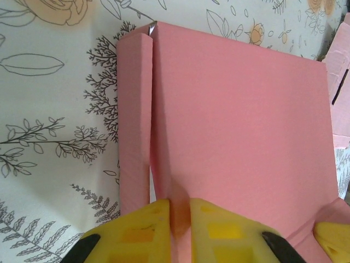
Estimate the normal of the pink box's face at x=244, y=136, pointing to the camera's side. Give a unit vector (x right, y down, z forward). [0.59, 0.00, -0.81]
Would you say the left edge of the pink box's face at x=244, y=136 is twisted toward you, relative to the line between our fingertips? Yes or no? Yes.
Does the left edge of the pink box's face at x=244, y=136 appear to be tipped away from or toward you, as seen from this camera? Toward.
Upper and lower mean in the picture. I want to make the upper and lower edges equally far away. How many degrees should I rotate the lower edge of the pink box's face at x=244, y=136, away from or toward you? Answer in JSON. {"turn": "toward", "degrees": 1}
